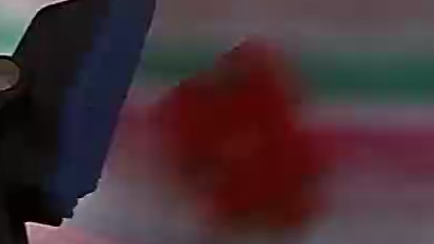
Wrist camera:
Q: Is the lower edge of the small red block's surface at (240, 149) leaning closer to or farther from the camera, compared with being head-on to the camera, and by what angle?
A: Farther by 5 deg.
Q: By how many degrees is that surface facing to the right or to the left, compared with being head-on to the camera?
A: Left by 22 deg.
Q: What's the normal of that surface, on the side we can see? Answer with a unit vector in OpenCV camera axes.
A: x=-0.41, y=0.03, z=-0.91
